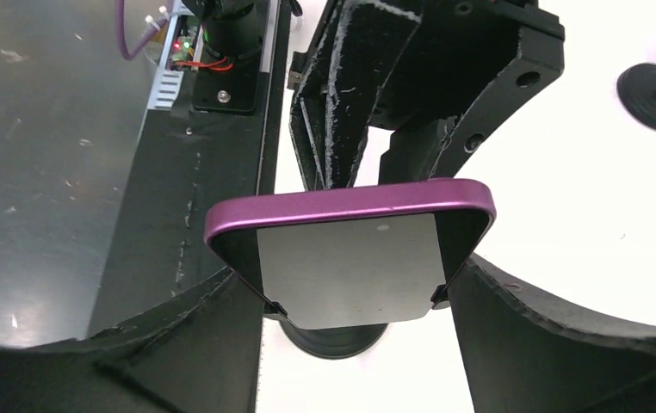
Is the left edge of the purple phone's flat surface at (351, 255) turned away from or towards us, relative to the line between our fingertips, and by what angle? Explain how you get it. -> Normal (right, down, forward): [0.04, 0.85, -0.53]
Line between the fingertips: [1.00, 0.00, -0.09]
Result: 5° towards
